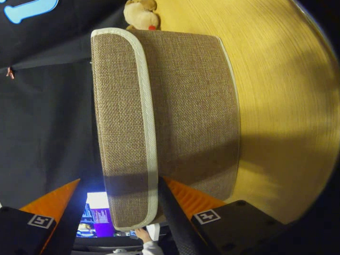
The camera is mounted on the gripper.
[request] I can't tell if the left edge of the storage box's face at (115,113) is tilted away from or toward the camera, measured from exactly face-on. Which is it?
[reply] Toward
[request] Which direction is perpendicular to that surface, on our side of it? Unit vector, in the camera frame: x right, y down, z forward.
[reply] (0.51, 0.05, -0.86)
